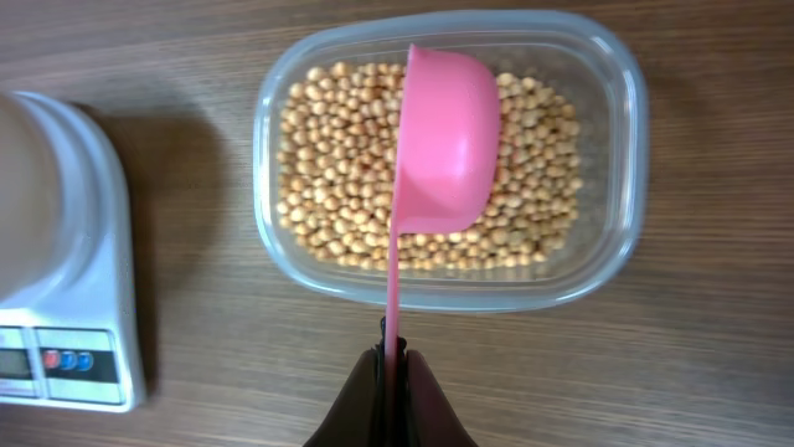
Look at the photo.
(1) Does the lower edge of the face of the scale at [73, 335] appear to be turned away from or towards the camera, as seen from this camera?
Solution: away
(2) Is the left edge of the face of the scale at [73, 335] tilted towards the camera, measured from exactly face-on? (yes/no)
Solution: no
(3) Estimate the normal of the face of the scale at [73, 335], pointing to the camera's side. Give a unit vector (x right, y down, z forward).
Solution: (-0.19, 0.16, -0.97)
